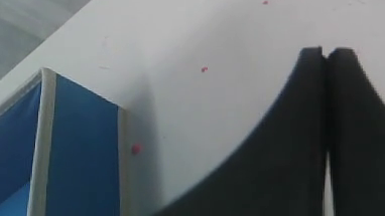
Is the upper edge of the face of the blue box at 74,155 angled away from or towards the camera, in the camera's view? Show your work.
Normal (right, down, forward): [0.78, -0.51, -0.36]
Result: away from the camera
